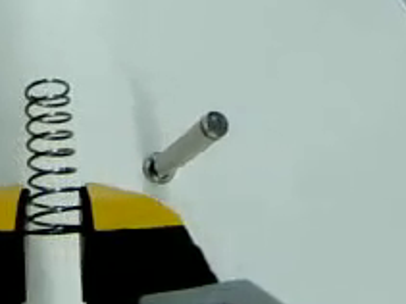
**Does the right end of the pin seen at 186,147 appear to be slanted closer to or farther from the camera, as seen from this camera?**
closer

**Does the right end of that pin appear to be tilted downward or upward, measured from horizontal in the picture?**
up

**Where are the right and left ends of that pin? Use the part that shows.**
225,116 and 147,177

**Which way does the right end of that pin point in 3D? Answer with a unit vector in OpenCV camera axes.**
[0.49, -0.35, -0.80]

